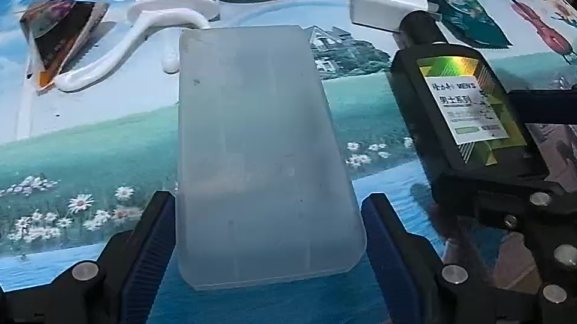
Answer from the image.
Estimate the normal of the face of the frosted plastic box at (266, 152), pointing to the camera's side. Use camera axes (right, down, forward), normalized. (0.14, -0.55, -0.83)
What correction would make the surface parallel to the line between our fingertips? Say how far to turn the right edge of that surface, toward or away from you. turn it toward me by 5°
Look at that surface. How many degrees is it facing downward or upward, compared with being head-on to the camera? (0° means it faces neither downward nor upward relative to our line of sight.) up by 35°
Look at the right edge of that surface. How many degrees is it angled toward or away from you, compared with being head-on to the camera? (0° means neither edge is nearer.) away by 7°
